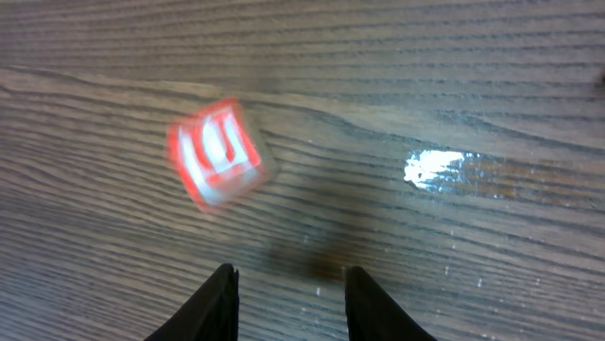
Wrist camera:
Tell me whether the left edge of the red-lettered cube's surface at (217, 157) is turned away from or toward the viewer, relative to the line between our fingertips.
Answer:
Away from the viewer
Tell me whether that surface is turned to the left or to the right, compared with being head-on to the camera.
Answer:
To the left
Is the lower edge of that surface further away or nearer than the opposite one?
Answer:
Nearer
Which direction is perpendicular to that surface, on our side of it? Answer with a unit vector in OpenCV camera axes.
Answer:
(-0.17, -0.11, -0.98)
